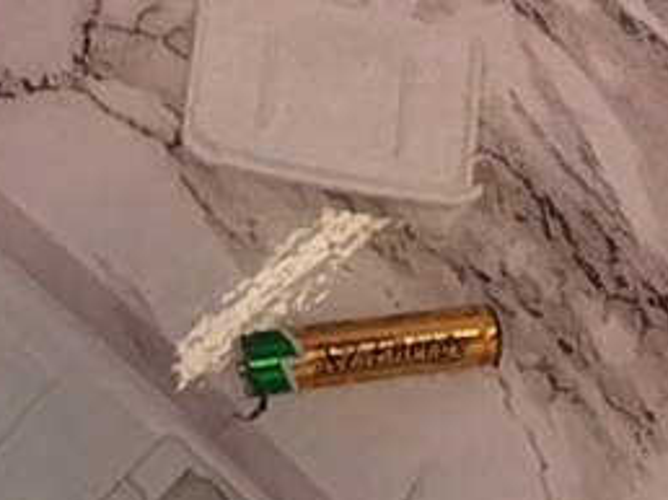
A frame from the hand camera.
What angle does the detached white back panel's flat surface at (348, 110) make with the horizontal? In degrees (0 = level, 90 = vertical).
1°

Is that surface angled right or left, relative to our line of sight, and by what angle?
Right by 15°

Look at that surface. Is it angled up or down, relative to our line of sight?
Up

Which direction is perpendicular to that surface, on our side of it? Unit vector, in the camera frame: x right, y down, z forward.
x=0.23, y=-0.17, z=-0.96

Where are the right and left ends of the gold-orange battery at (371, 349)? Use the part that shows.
(502, 339) and (240, 363)

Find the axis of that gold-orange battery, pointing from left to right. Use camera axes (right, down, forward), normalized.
x=0.97, y=-0.09, z=0.24

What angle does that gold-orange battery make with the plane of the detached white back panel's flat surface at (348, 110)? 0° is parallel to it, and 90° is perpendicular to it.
1°

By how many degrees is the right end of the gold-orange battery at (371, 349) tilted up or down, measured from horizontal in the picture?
Up by 5°

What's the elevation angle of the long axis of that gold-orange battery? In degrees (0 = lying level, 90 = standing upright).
1°

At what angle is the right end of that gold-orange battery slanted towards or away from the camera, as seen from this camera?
Away by 16°

